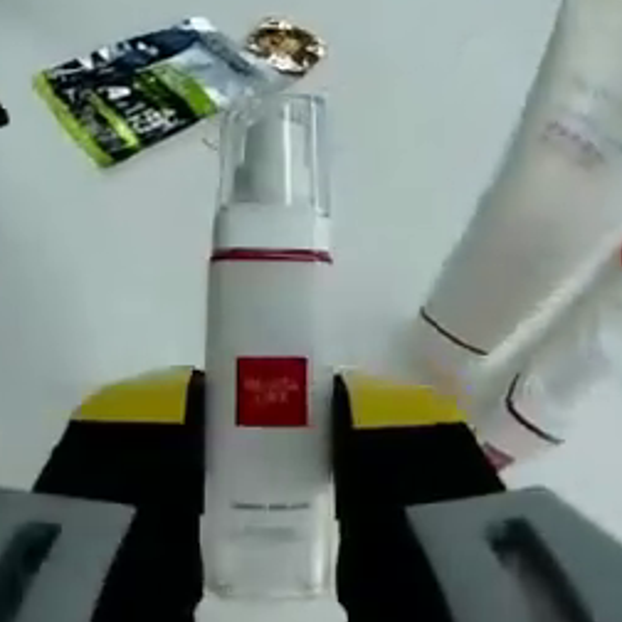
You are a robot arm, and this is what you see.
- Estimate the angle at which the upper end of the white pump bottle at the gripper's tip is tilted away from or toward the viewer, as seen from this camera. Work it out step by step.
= Ends: upper (271,87); lower (267,599)
Axis, lower to upper (right, down, forward): [-0.01, -1.00, 0.08]
Result: Away by 1 degree
